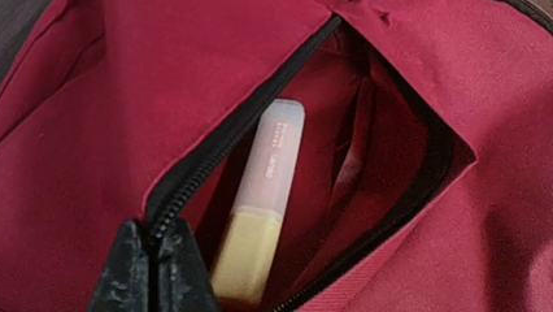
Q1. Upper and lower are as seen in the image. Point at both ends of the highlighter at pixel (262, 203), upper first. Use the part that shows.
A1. (285, 99) and (234, 305)

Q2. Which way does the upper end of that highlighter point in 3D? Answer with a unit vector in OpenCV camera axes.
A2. [0.17, -0.83, 0.53]

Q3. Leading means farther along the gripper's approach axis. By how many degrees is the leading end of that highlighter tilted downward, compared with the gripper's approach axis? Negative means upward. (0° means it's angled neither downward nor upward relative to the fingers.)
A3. -18

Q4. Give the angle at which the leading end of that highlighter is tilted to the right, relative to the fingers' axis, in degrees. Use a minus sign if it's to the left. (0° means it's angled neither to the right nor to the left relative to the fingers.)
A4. 21

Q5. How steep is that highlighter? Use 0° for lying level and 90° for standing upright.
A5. 15 degrees

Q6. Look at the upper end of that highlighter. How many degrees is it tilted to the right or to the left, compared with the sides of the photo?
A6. to the right by 14 degrees

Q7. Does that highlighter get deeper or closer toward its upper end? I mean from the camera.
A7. deeper

